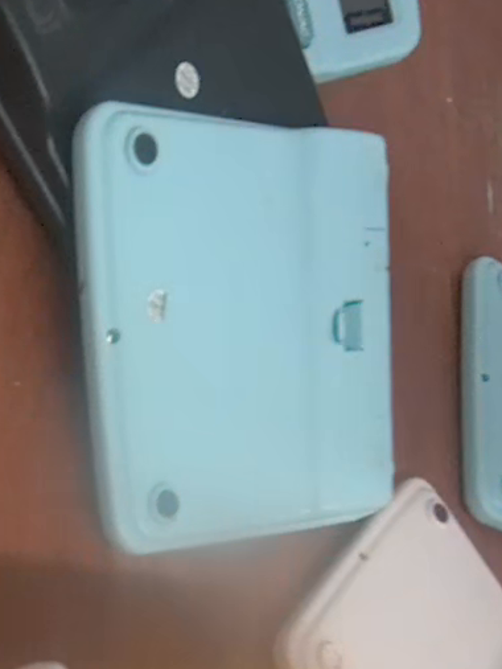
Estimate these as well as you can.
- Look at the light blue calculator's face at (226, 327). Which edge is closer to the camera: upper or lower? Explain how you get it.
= Normal (right, down, forward): x=0.63, y=-0.19, z=-0.75
Result: lower
